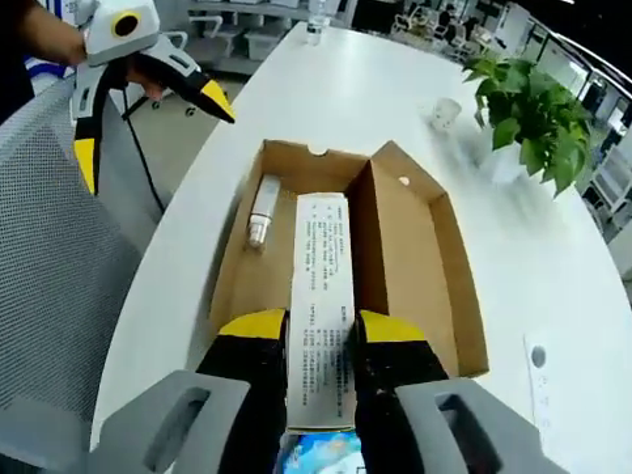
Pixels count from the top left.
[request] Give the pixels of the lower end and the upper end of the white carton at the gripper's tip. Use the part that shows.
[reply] (318, 432) and (321, 192)
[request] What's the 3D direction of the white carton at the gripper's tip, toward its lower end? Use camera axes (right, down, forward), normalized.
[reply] x=-0.02, y=0.86, z=-0.51
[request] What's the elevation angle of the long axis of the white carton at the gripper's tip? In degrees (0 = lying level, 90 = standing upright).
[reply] 4°.
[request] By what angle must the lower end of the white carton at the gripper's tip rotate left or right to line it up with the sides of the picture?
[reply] Turn it 1° right.
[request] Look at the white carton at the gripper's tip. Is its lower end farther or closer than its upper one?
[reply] Closer.
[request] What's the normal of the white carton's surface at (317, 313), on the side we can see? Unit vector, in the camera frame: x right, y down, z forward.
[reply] x=0.06, y=-0.51, z=-0.86
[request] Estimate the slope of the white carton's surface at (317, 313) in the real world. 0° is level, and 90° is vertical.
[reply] 8°.
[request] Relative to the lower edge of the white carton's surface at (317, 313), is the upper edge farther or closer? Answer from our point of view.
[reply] Farther.
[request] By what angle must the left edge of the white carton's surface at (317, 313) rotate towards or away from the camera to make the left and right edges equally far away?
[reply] Turn it 4° away from the camera.
